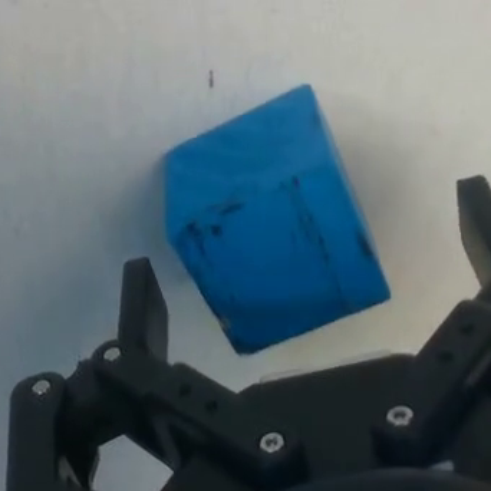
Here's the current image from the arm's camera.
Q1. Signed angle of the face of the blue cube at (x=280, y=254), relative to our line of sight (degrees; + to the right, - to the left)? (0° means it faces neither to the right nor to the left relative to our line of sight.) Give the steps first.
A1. Normal (right, down, forward): (0.04, 0.49, -0.87)
Result: 5

